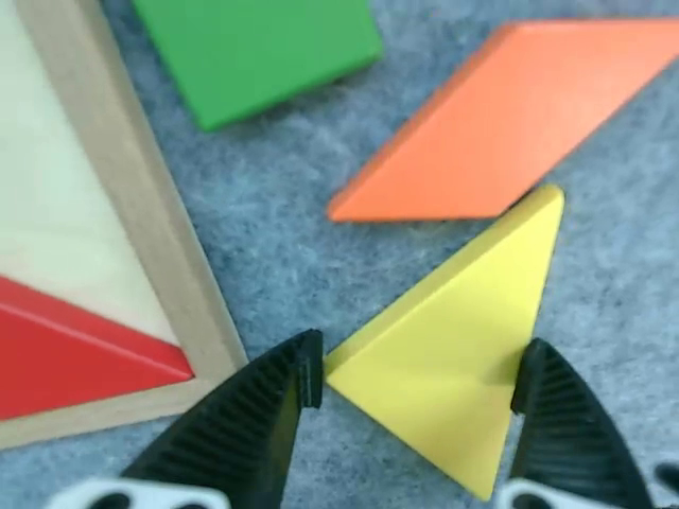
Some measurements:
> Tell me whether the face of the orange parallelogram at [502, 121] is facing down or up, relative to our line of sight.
Down
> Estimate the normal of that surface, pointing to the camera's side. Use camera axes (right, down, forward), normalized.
[0.05, 0.47, -0.88]
